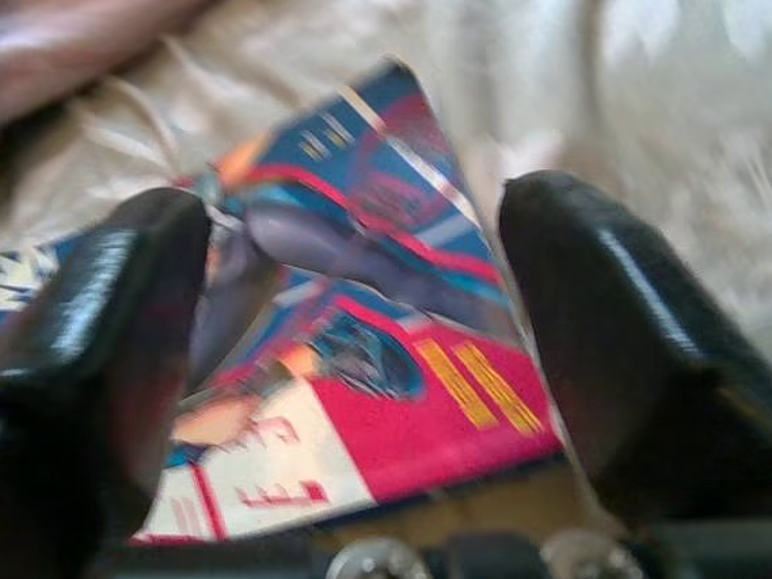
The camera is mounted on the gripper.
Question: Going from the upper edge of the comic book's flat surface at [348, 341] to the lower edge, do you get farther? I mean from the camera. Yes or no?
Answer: No.

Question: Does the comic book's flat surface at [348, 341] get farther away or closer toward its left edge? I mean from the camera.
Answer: Farther away.

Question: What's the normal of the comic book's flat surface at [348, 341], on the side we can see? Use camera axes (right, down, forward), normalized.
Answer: x=-0.31, y=-0.46, z=-0.83

